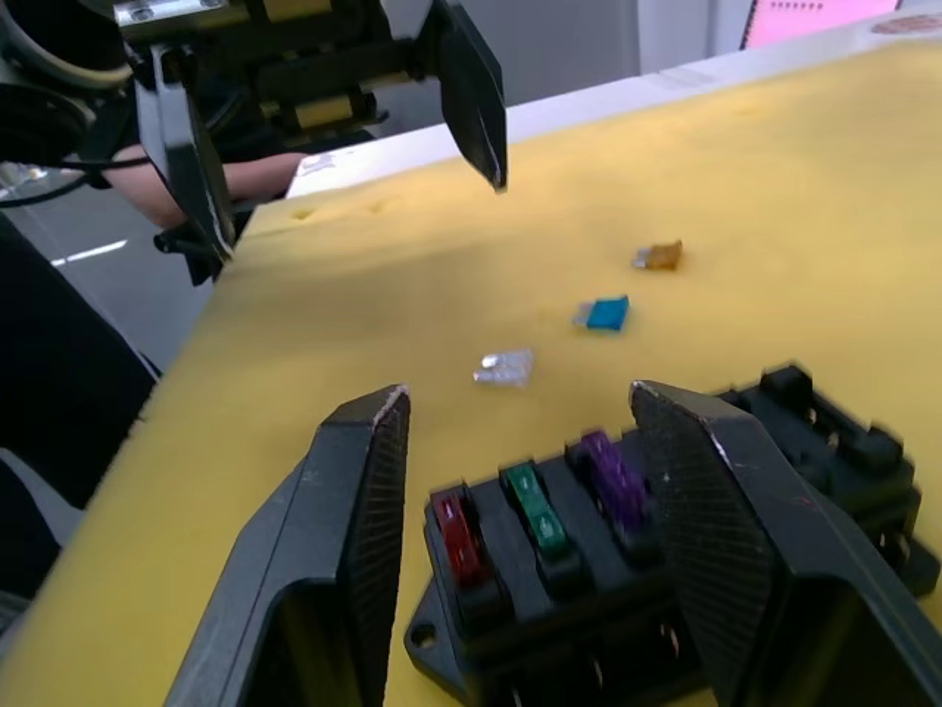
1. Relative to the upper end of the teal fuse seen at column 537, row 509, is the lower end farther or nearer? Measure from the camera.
Nearer
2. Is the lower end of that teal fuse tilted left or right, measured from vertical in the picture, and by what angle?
27° right
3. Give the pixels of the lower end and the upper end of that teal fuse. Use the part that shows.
column 560, row 555 and column 515, row 466
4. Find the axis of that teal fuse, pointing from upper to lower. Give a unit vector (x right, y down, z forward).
(0.23, 0.42, -0.88)
